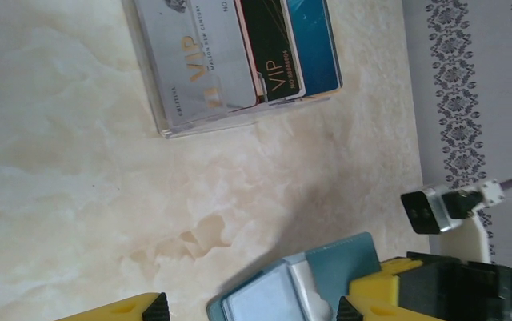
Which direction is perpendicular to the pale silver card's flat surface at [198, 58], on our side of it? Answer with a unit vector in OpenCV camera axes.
(-0.03, 0.05, -1.00)
